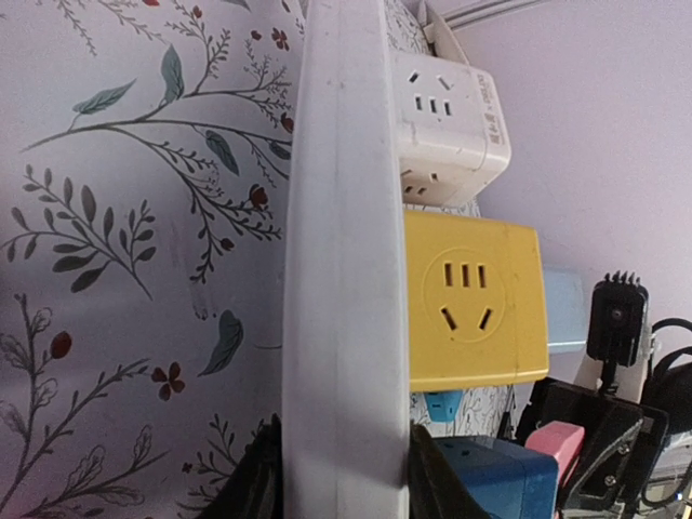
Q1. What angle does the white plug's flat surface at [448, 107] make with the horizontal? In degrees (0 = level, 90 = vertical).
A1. 46°

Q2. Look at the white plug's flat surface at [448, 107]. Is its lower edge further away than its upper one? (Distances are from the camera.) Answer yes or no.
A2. no

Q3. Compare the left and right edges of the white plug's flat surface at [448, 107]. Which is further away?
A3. the right edge

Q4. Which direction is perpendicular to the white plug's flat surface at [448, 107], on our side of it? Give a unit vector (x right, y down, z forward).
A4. (0.20, -0.25, -0.95)

